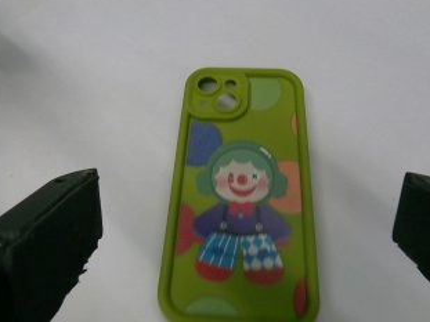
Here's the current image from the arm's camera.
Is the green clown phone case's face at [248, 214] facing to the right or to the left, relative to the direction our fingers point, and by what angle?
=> left by 4°
